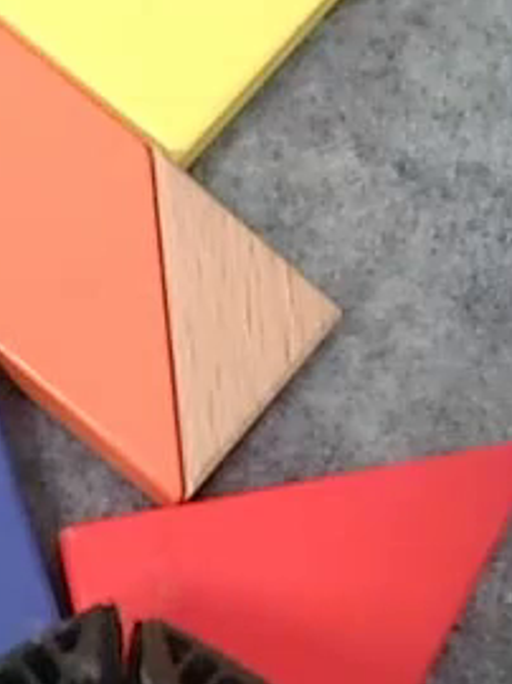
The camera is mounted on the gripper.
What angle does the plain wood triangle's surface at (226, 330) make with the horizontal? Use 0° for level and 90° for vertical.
2°
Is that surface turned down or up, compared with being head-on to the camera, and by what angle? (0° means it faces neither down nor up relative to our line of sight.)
Up by 20°
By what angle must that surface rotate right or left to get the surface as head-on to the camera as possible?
Turn it left by 15°
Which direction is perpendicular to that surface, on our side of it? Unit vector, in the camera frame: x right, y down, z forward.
[0.27, -0.31, -0.91]
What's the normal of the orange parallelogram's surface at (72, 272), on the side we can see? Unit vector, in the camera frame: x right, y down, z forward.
[0.25, -0.31, -0.92]
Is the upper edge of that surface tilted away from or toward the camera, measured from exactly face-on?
Away from the camera
